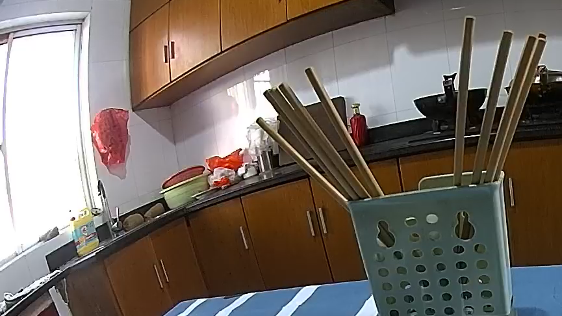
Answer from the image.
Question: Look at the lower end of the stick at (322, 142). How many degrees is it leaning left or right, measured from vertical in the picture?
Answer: 35° right

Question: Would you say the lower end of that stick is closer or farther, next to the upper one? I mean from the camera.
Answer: farther

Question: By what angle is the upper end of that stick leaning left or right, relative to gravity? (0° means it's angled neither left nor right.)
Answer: 25° left

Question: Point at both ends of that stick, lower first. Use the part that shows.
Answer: (364, 200) and (281, 83)

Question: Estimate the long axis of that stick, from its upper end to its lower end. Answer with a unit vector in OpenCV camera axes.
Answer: (0.63, 0.77, 0.12)

